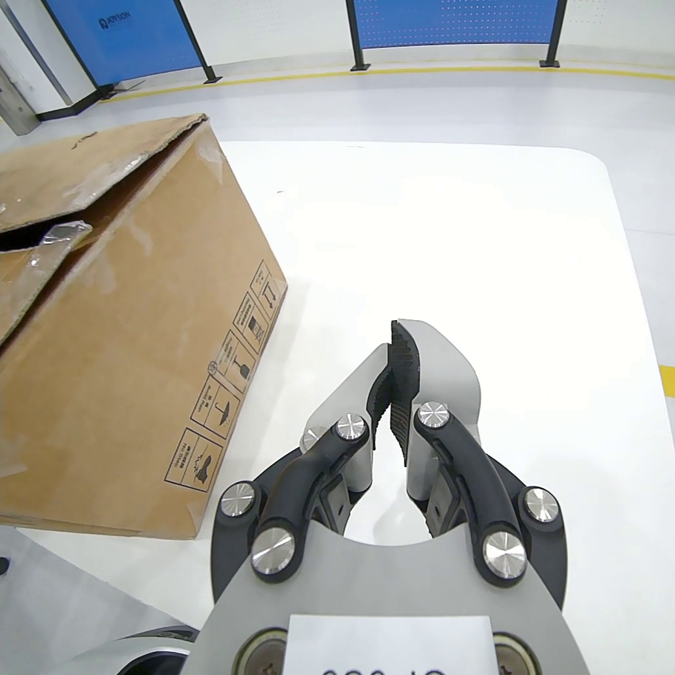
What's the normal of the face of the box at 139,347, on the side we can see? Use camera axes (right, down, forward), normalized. x=0.95, y=0.03, z=-0.31
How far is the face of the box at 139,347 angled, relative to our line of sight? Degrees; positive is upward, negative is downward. -3
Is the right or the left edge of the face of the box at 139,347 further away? the right edge
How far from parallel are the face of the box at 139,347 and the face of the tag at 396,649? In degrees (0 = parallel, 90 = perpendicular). 87°
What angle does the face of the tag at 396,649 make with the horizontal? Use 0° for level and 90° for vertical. 25°
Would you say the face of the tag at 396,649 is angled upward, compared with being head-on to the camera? yes
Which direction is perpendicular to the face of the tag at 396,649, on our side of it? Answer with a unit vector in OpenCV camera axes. x=-0.10, y=-0.85, z=-0.52
